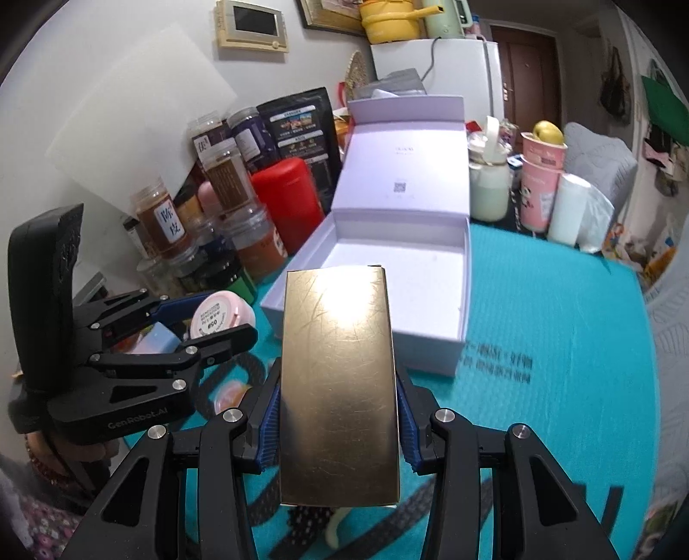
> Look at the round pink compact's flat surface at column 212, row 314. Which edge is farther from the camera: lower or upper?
the upper edge
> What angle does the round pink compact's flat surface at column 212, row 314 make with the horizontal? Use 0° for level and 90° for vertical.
14 deg
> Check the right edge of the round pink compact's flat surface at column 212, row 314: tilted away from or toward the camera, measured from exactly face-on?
toward the camera
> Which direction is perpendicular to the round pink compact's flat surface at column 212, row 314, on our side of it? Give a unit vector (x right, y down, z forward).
x=-0.28, y=-0.56, z=-0.78
